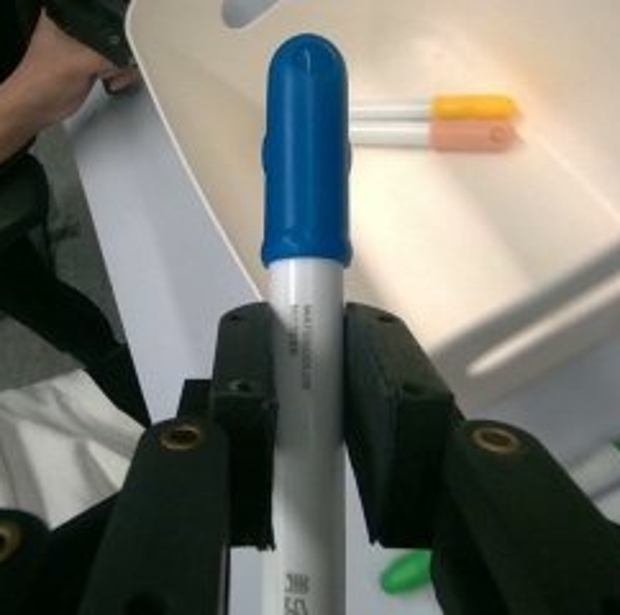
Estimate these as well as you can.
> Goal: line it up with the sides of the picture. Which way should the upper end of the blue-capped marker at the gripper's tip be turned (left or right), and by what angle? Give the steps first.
Ends: upper (304, 34); lower (311, 613)
Result: turn it right by 1 degree
